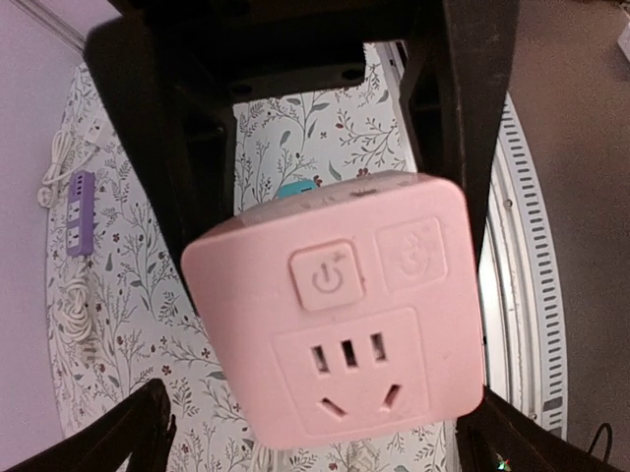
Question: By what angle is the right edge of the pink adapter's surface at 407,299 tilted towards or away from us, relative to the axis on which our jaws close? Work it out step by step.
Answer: Normal (right, down, forward): [-0.06, 0.20, -0.98]
Line between the fingertips: [1.00, 0.00, 0.01]
Result: towards by 4 deg

